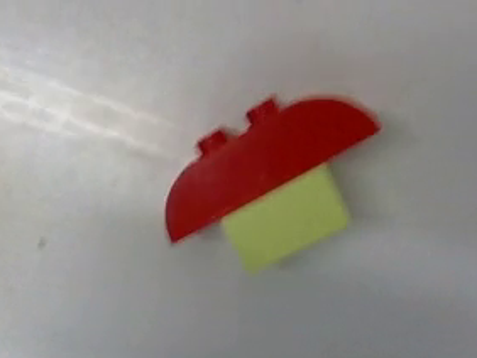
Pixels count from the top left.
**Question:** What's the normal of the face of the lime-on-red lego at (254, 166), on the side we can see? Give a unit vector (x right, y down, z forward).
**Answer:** x=-0.02, y=0.00, z=-1.00

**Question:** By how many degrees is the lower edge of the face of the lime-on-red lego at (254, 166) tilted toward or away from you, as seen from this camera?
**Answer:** toward by 1 deg

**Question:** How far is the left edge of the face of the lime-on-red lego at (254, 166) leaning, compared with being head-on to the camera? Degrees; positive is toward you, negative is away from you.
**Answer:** 0

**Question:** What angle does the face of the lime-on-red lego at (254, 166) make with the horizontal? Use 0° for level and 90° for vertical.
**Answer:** 3 deg

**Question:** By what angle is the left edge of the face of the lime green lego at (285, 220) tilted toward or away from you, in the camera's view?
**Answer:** toward by 4 deg

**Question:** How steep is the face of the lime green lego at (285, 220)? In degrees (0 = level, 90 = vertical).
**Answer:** 0 deg

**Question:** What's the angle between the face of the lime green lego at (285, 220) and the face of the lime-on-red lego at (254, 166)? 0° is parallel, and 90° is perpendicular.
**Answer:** 4 deg

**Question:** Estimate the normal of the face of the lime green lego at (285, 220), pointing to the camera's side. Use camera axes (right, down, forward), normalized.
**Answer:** x=0.01, y=0.06, z=-1.00

